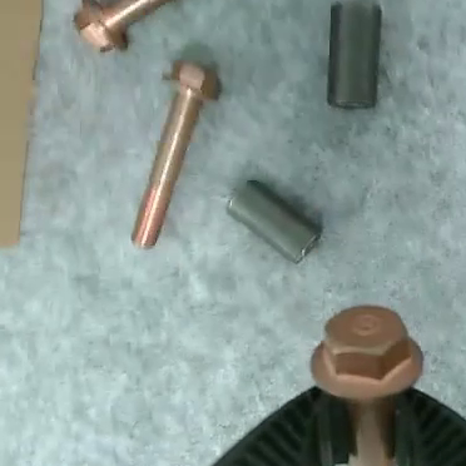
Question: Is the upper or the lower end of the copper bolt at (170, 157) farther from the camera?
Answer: The lower end.

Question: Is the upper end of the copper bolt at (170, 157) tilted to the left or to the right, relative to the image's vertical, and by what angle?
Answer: To the right by 19°.

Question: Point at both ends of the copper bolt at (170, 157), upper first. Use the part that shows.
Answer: (201, 65) and (140, 246)

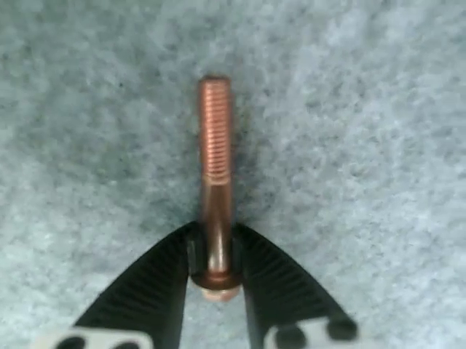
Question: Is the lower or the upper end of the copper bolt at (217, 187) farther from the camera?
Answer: The lower end.

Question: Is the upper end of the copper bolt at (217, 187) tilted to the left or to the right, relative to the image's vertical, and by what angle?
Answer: To the left by 2°.

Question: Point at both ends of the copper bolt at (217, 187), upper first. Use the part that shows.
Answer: (213, 77) and (221, 300)

